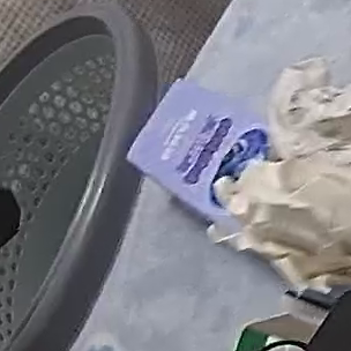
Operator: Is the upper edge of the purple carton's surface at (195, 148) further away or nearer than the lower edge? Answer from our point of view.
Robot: further away
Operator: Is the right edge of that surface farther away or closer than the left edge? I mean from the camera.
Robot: closer
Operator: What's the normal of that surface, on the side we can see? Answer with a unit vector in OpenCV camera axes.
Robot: x=-0.67, y=-0.49, z=-0.56
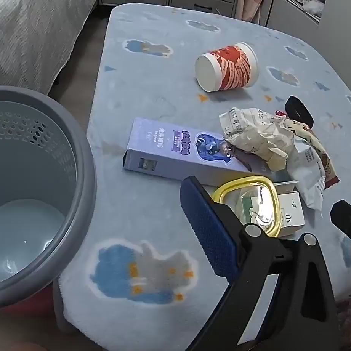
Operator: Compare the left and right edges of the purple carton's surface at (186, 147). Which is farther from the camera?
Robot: right
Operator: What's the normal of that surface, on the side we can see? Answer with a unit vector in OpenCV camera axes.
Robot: x=0.27, y=-0.51, z=-0.82
